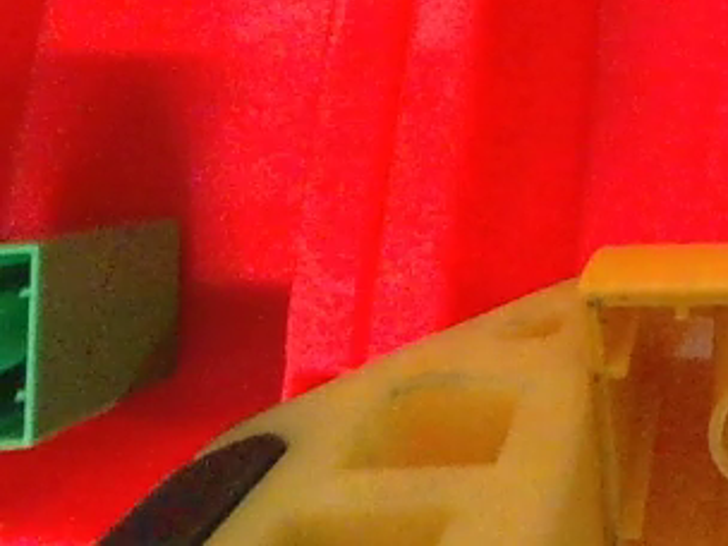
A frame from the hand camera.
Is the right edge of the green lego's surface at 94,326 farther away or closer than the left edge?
farther away

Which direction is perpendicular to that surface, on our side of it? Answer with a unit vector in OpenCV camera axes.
[0.93, -0.02, -0.36]

